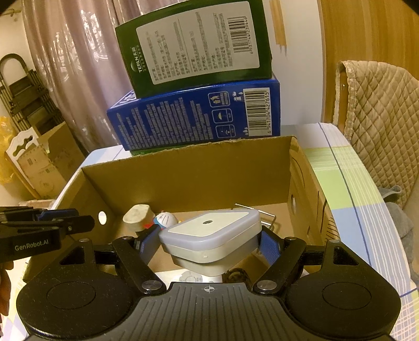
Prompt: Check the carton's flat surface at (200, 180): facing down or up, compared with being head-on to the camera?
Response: down

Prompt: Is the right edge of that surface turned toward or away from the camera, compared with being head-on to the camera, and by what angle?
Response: toward the camera by 7°

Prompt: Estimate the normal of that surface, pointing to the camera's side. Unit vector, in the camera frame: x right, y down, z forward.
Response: x=-0.06, y=0.65, z=-0.76

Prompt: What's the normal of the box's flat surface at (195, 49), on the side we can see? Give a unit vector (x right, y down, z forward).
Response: x=-0.15, y=0.67, z=-0.73

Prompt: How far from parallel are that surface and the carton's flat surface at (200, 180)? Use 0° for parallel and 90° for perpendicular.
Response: 6°

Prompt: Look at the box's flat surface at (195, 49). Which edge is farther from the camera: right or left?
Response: the left edge

